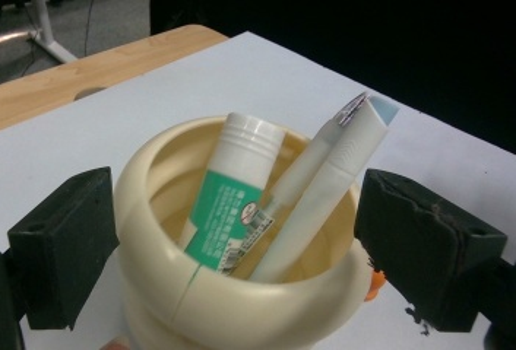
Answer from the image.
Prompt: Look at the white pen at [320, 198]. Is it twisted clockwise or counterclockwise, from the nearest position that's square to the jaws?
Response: Clockwise

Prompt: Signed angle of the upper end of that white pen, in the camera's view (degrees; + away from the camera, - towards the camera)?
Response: -3

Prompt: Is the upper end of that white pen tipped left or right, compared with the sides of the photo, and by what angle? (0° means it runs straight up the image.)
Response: Right by 35 degrees

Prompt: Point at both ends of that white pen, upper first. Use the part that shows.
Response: [386, 101] and [260, 286]

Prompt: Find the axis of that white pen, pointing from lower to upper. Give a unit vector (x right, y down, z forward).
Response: x=0.53, y=-0.84, z=-0.08

